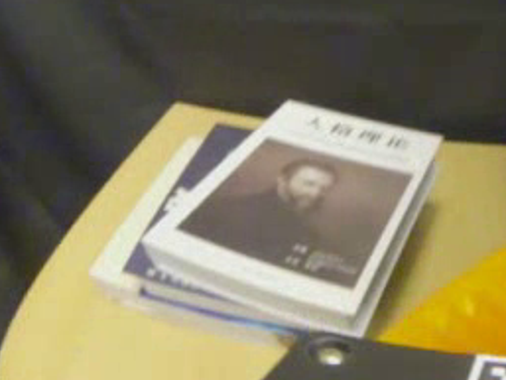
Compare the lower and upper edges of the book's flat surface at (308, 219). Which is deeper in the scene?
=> upper
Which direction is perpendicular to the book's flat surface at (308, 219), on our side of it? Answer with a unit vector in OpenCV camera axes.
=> x=-0.09, y=-0.72, z=-0.69
